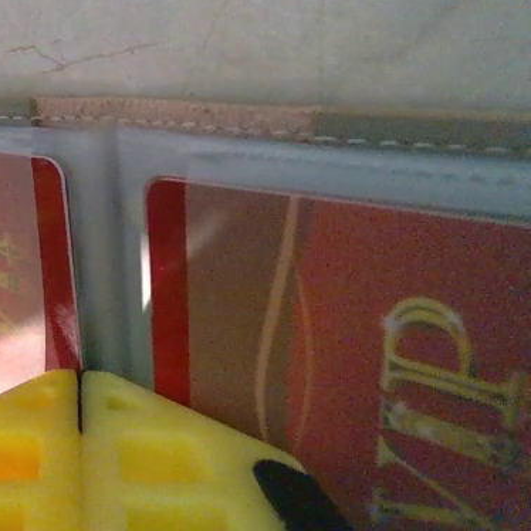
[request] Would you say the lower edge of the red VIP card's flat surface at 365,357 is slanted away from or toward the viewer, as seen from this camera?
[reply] away
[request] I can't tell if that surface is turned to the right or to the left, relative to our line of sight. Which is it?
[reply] left
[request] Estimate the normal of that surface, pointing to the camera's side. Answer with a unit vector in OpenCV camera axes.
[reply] [-0.34, 0.33, -0.88]
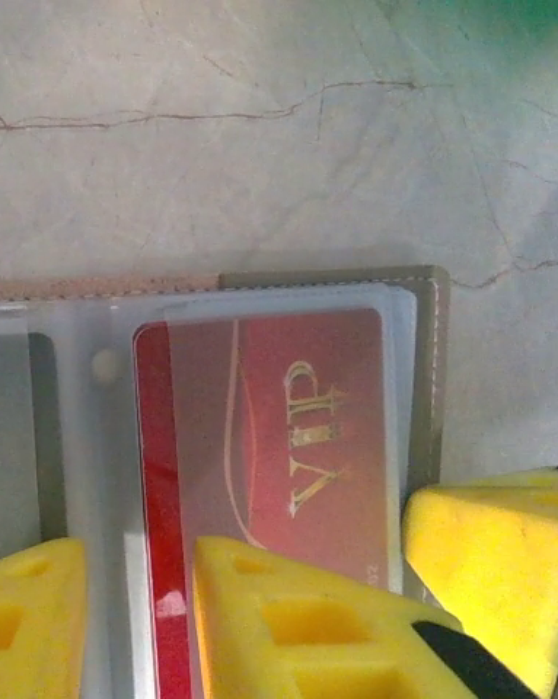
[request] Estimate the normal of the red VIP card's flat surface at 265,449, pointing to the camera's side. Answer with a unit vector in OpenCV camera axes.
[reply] [0.61, 0.04, -0.79]
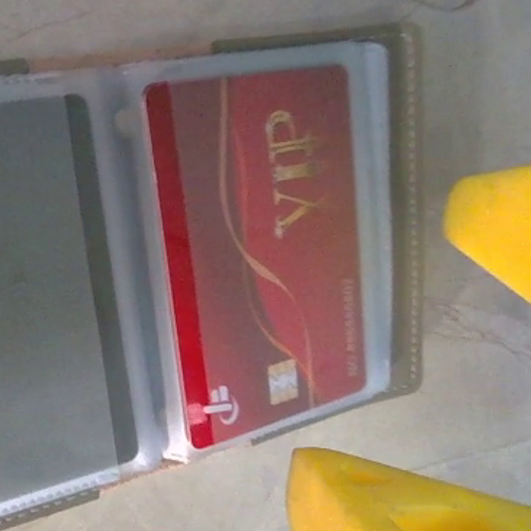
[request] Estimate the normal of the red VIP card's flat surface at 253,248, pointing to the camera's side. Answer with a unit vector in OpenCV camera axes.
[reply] [0.56, 0.16, -0.82]
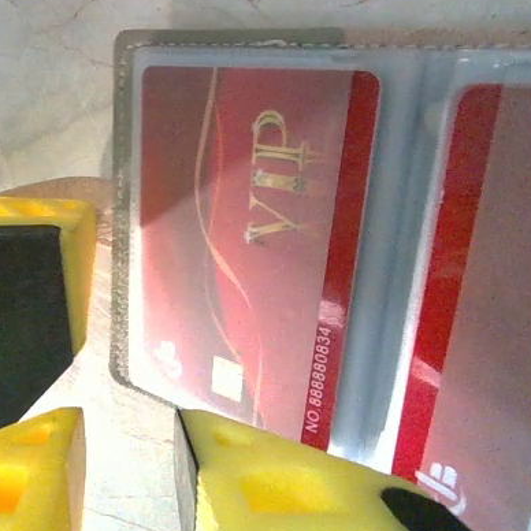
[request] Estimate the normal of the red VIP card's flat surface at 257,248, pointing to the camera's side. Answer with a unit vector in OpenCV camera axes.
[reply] [-0.50, 0.27, -0.82]
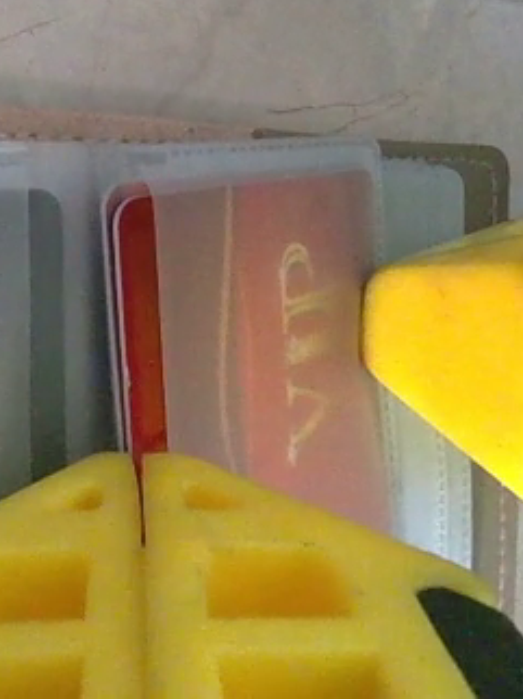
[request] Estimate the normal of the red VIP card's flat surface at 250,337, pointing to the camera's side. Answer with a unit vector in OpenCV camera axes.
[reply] [0.70, 0.16, -0.69]
